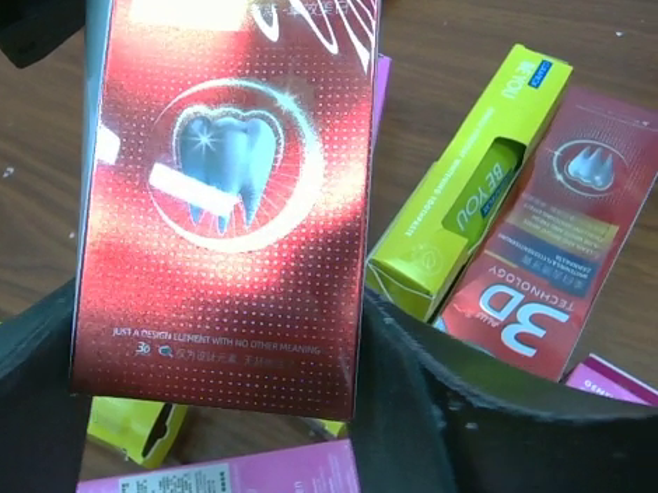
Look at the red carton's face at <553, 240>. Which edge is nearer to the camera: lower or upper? The lower edge
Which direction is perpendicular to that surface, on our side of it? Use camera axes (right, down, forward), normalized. (-0.04, -0.44, -0.90)
